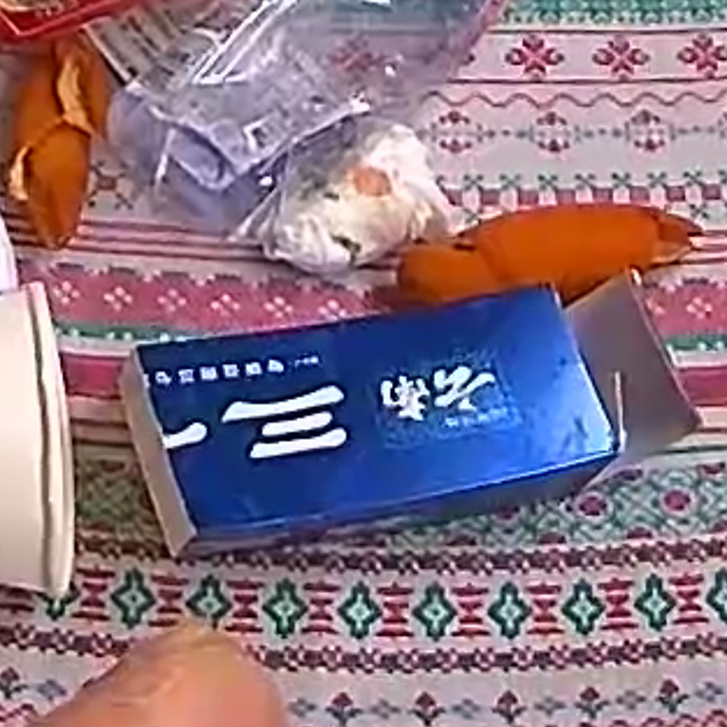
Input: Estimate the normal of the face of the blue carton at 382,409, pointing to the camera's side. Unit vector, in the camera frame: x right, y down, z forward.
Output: (0.11, -0.45, -0.89)
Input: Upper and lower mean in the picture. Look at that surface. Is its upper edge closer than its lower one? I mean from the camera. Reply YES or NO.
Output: NO
